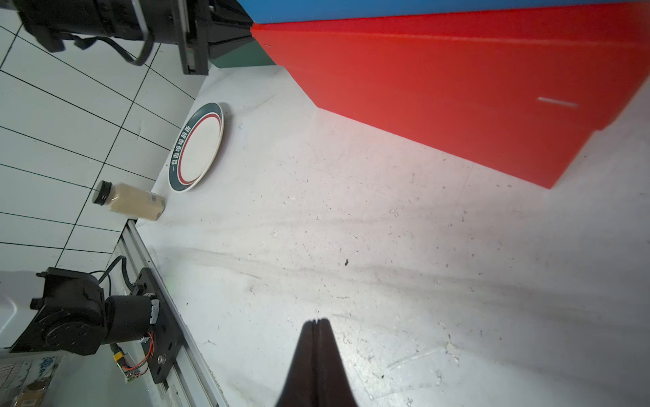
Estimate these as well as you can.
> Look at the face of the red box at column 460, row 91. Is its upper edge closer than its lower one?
yes
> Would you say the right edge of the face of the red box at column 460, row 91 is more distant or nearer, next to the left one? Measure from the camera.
nearer
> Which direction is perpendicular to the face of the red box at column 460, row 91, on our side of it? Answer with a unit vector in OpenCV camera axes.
(-0.53, 0.85, 0.04)
